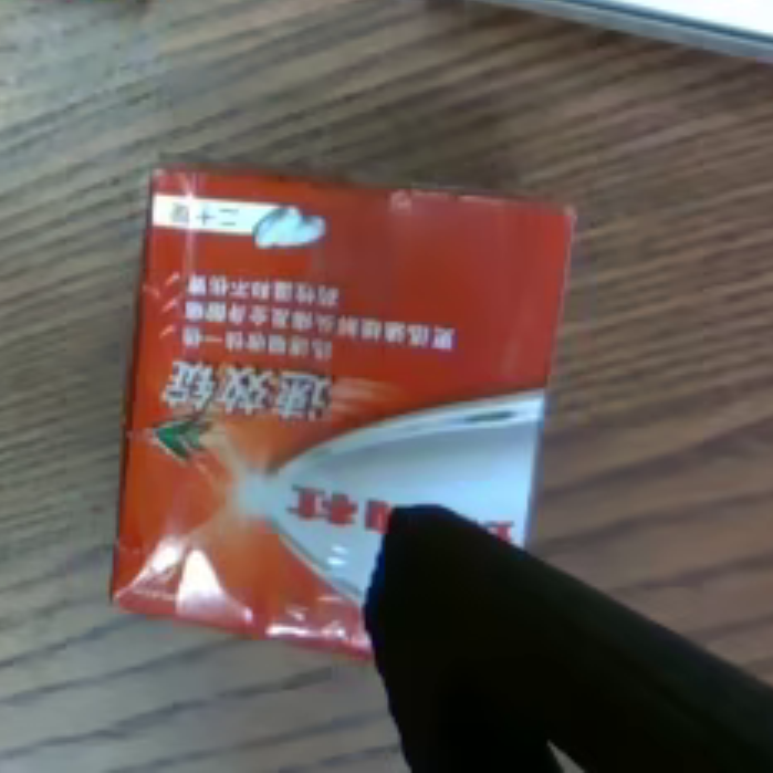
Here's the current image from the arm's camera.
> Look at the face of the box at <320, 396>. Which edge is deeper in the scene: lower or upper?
Lower.
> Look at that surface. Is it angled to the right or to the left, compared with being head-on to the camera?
Right.
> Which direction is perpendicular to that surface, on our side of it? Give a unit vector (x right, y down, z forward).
[0.18, 0.26, -0.95]
